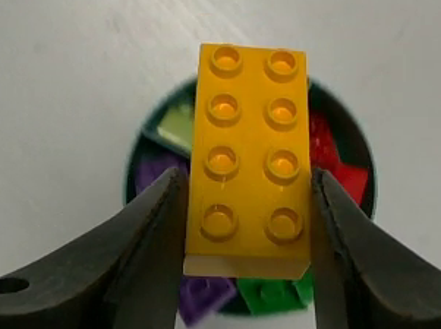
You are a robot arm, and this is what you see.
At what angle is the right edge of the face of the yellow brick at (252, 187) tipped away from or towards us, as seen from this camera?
7° away from us.
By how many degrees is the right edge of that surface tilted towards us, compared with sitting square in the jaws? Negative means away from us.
-8
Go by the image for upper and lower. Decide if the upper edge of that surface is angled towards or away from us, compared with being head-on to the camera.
Away from us.
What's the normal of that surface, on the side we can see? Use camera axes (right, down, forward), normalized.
x=0.06, y=-0.45, z=-0.89
